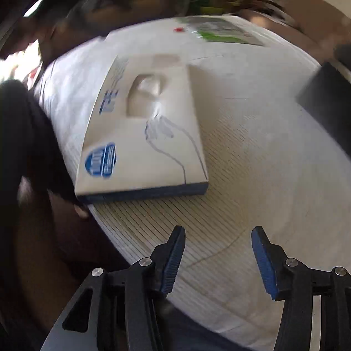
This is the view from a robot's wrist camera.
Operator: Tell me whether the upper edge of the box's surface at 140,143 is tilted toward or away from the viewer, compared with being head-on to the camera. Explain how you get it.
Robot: Normal (right, down, forward): (0.03, -0.44, -0.90)
Result: Away from the viewer.
